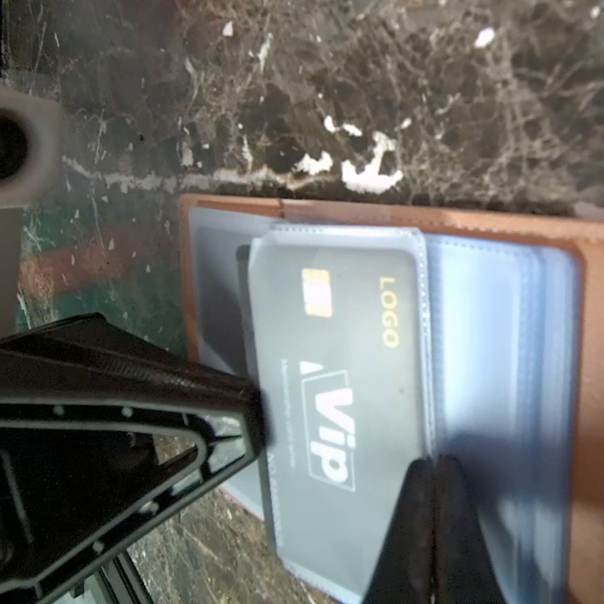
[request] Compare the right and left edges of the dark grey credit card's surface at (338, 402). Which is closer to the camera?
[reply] right
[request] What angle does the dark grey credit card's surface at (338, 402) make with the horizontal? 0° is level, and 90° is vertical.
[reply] 8°
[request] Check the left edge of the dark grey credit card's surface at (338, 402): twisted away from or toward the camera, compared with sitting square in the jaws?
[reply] away
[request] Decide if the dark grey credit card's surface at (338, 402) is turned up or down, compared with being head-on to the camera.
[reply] down
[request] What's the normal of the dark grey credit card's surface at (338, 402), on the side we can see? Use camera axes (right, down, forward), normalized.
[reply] (-0.70, 0.23, -0.68)
